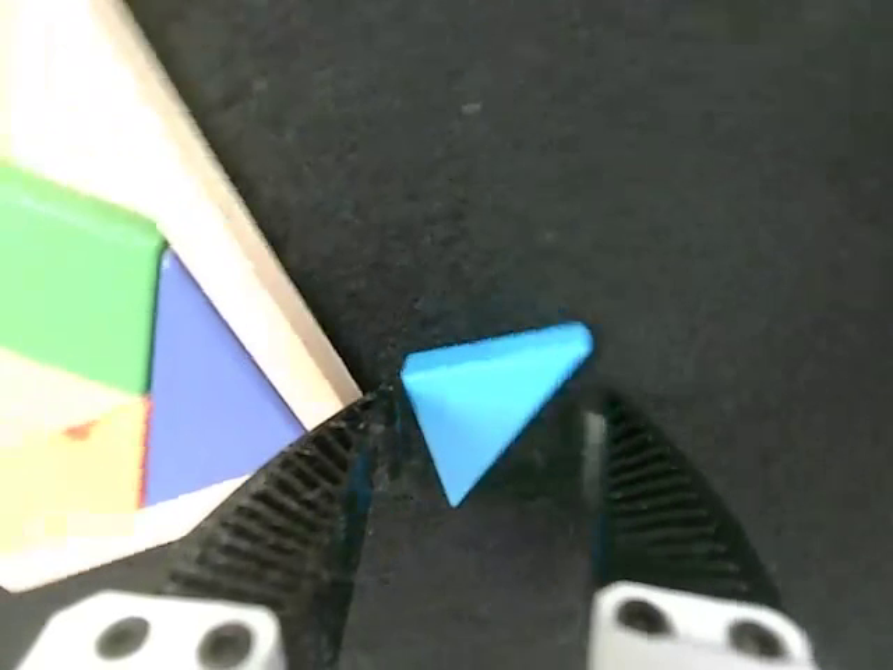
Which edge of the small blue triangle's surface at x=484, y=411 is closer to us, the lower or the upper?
upper

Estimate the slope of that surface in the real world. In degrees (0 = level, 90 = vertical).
3 deg

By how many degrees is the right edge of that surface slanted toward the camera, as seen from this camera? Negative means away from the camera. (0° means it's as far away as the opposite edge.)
2

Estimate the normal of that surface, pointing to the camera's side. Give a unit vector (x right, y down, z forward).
(-0.08, 0.51, -0.86)

